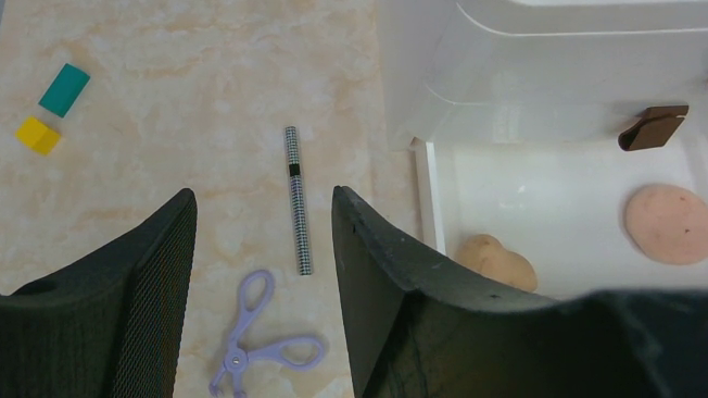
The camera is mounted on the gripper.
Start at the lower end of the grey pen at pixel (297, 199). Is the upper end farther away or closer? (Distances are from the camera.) farther away
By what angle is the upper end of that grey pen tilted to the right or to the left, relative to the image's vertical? to the left by 6°
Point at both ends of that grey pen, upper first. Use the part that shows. (290, 126) and (305, 274)
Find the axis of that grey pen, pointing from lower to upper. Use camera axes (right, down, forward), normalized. x=-0.13, y=-0.98, z=0.16
